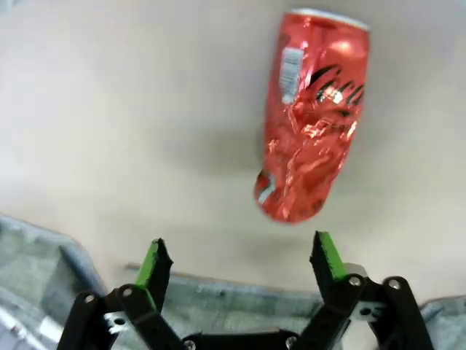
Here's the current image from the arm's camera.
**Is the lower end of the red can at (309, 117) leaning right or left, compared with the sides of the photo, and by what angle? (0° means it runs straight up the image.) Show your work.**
Ends: lower (285, 223); upper (326, 11)
Result: left by 11 degrees

